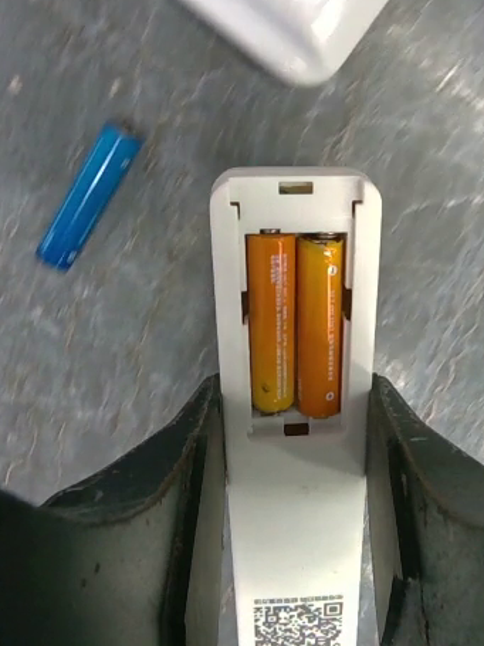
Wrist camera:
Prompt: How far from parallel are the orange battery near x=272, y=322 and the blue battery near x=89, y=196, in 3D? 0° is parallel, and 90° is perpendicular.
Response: 34°.

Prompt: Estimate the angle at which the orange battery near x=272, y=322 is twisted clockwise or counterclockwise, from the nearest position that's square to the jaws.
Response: 2° CW.

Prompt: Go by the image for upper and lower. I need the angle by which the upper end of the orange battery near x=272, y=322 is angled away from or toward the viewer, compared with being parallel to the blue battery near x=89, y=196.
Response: 4° toward.

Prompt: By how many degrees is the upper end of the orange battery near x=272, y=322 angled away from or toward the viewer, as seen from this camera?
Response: 23° toward.

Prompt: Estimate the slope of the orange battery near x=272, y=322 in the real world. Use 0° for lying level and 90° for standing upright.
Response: 1°.

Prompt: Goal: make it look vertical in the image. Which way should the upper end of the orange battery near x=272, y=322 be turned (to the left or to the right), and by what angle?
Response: 0°.

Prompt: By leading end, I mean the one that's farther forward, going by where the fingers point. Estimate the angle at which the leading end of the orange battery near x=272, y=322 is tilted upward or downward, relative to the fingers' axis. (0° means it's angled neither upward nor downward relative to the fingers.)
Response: 62° up.

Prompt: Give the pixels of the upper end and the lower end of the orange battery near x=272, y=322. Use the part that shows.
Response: x=273, y=232 and x=271, y=412

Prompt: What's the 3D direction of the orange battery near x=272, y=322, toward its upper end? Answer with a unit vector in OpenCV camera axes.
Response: x=-0.01, y=-0.92, z=-0.38

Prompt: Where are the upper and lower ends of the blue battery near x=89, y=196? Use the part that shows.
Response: x=127, y=128 and x=50, y=265

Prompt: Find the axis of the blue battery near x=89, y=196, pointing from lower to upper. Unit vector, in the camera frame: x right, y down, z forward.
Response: x=0.54, y=-0.76, z=-0.35

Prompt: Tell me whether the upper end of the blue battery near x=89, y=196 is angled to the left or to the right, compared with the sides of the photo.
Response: Right.

